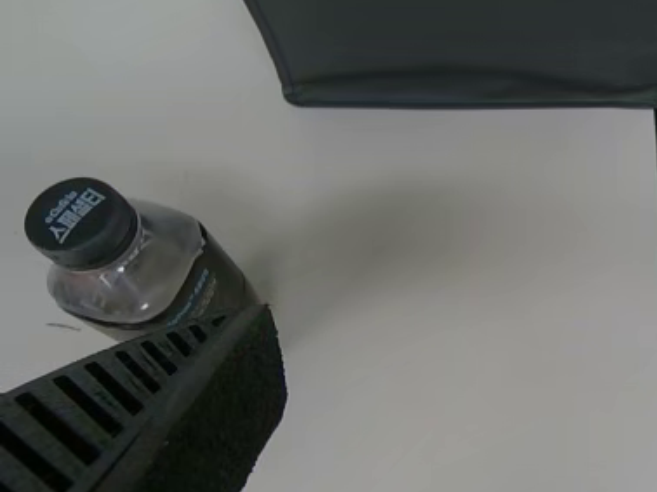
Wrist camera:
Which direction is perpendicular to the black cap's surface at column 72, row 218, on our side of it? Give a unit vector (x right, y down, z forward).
[-0.24, -0.45, -0.86]
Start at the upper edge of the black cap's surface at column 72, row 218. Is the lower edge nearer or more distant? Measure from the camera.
nearer
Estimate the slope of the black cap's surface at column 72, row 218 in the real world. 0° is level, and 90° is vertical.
0 deg
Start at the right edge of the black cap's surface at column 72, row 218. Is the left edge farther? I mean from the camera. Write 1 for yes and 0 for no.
1
